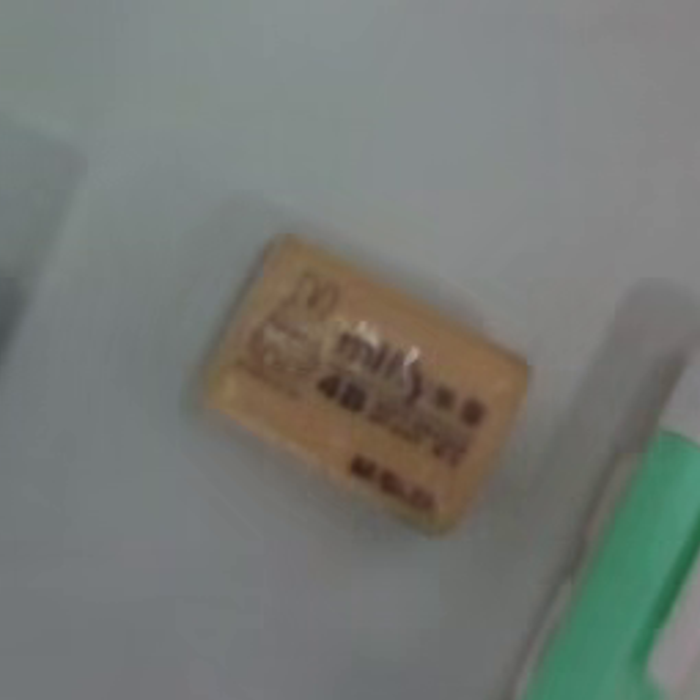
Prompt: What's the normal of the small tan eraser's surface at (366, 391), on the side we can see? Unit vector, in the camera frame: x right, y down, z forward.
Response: x=0.14, y=-0.02, z=-0.99

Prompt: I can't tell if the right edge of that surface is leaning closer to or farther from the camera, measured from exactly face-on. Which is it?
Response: farther

